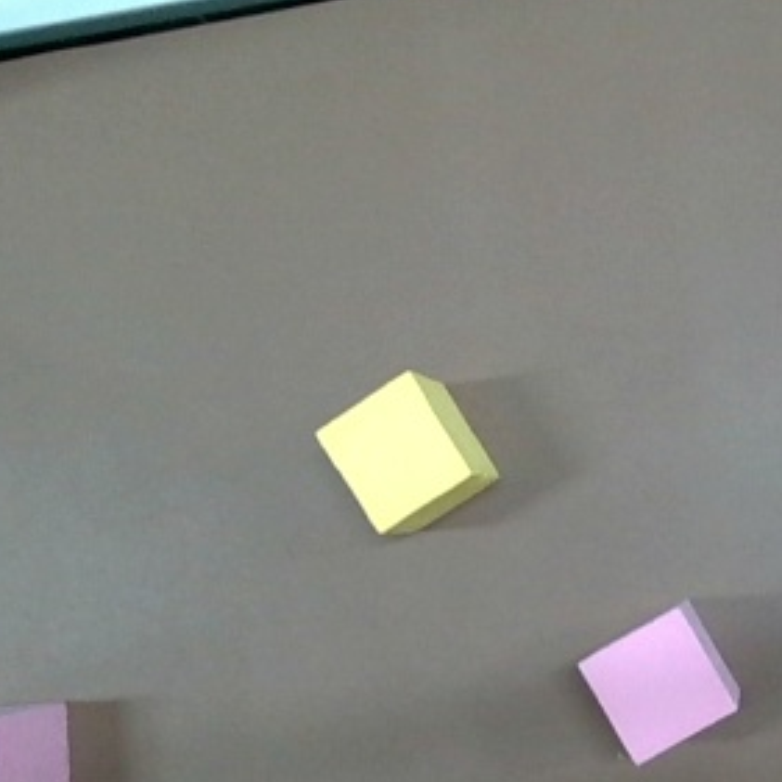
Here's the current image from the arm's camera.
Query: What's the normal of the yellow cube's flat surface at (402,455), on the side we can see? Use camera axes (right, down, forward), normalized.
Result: (-0.37, -0.12, -0.92)
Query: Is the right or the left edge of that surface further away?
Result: Left
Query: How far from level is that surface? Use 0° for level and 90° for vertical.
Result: 1°
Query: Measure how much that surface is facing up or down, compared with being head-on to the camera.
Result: 4° up
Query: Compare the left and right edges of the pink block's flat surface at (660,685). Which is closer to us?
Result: Right
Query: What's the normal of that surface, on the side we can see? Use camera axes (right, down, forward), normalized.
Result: (-0.37, -0.13, -0.92)
